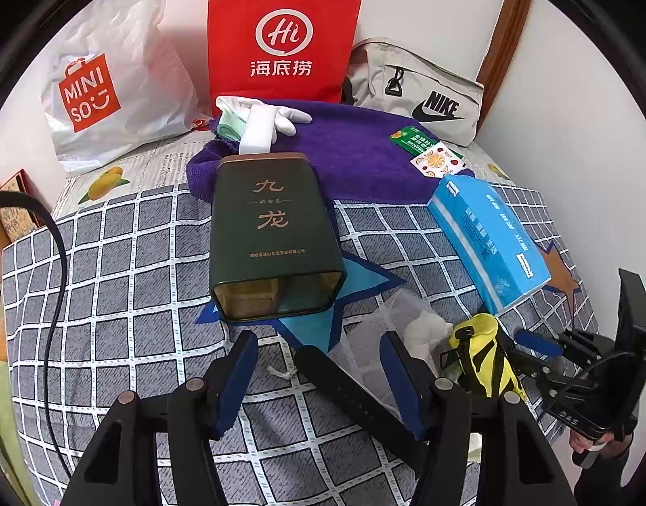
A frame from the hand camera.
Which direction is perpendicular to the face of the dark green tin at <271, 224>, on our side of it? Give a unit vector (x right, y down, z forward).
x=0.18, y=-0.57, z=-0.80
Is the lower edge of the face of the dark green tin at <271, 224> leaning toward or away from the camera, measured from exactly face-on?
Toward the camera
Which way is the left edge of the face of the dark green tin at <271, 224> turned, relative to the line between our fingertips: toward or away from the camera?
Toward the camera
